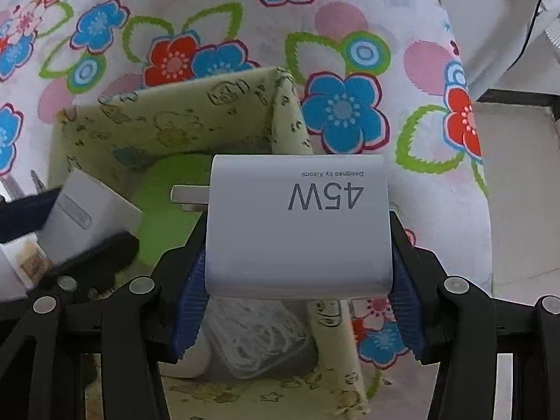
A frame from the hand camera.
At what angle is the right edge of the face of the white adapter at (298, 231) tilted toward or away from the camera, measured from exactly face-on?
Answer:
1° toward
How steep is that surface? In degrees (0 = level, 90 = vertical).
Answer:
2°
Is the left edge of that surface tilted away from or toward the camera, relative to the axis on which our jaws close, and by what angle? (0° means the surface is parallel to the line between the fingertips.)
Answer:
1° away
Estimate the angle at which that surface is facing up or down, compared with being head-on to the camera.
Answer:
6° up
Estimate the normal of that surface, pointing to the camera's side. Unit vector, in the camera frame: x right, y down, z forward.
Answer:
[-0.07, -0.17, -0.98]
